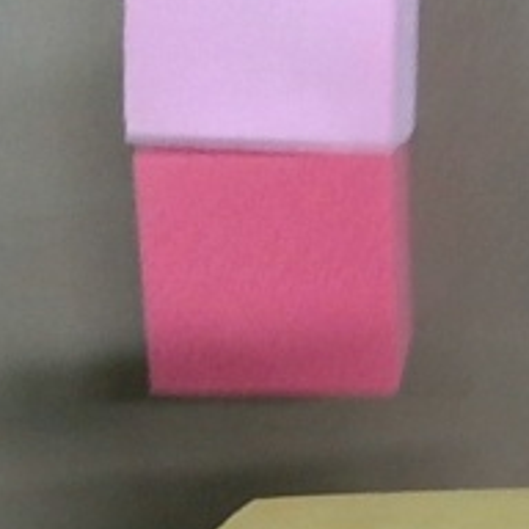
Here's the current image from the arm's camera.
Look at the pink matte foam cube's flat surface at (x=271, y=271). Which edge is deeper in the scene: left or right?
the left edge
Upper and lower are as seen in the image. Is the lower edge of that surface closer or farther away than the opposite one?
farther away
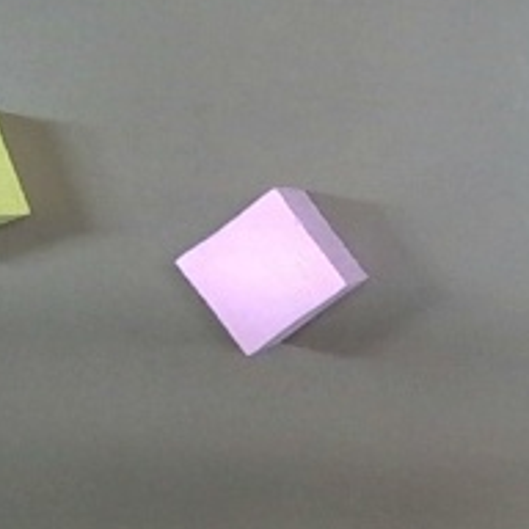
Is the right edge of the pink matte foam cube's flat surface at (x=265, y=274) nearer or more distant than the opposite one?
nearer
